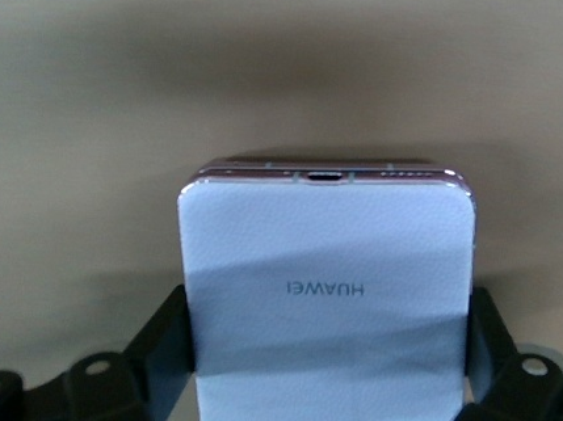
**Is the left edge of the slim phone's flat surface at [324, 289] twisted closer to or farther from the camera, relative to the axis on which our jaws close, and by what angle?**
0 degrees.

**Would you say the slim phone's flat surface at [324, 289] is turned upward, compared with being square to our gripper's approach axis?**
No.

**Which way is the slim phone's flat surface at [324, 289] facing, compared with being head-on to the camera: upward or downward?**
Downward.

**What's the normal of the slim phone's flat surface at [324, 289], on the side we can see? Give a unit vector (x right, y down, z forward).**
[-0.16, 0.42, -0.89]

